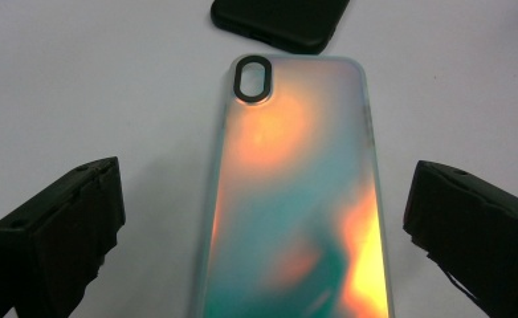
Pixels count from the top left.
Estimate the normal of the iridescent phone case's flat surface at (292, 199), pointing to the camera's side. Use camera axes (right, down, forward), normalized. (0.04, -0.41, -0.91)
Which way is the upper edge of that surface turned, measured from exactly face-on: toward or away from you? away
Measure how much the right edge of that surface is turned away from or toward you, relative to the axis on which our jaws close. toward by 2°
